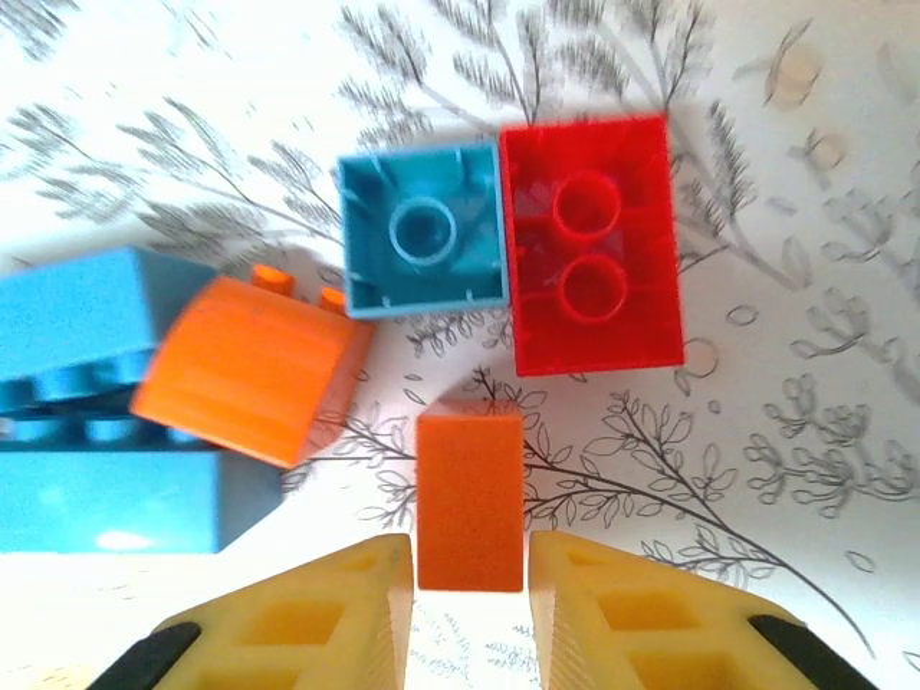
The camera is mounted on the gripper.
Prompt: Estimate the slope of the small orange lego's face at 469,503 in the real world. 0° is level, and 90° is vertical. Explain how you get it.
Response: Normal (right, down, forward): (-0.07, 0.08, -0.99)
Up: (-0.06, 0.00, -1.00)
Result: 4°

